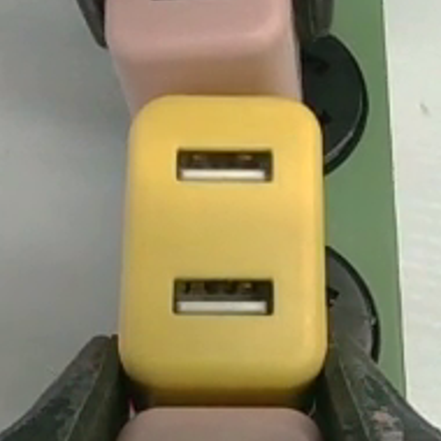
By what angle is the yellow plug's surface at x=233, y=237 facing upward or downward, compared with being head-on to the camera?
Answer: Up by 23 degrees
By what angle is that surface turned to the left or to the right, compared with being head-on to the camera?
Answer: Left by 1 degree
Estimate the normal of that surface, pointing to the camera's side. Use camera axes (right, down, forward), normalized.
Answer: [-0.02, -0.40, -0.92]
